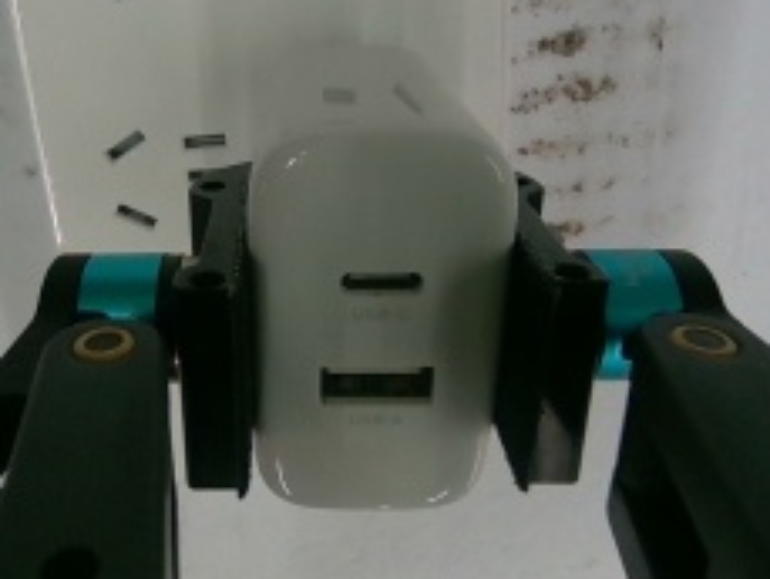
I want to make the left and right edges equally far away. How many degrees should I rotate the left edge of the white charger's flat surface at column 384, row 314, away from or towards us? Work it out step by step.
Normal (right, down, forward): x=0.15, y=0.43, z=-0.89
Result: Turn it 10 degrees away from us
